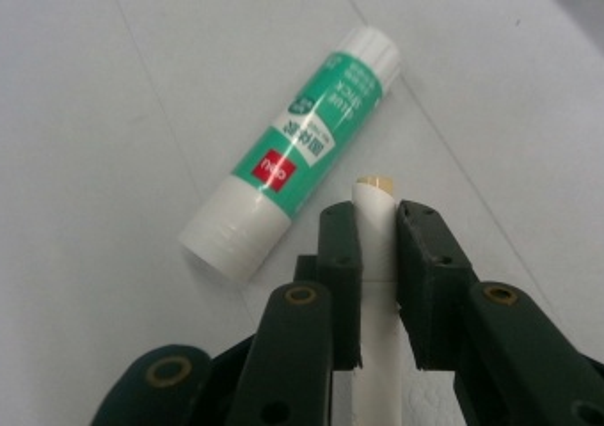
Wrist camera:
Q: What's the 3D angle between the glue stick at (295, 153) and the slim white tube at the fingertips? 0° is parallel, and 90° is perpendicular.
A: 34 degrees
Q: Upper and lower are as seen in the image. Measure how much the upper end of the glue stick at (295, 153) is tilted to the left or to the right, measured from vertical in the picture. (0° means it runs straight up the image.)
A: 37 degrees to the right
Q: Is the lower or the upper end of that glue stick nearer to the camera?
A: the lower end
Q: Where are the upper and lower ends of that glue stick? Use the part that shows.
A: (384, 34) and (210, 268)
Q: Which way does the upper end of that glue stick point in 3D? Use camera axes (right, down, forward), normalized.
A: (0.56, -0.81, 0.19)
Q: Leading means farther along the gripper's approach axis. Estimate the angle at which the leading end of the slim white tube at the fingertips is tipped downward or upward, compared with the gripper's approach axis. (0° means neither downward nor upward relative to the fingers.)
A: 60 degrees upward
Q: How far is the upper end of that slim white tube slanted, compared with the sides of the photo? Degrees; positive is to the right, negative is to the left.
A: -3
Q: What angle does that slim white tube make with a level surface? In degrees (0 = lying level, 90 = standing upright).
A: 5 degrees
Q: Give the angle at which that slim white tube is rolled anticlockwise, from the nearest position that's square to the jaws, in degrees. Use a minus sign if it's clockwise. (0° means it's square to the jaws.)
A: 2
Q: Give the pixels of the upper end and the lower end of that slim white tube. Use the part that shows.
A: (373, 176) and (384, 425)
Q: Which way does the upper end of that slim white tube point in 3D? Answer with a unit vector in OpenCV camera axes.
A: (-0.01, -0.98, 0.21)
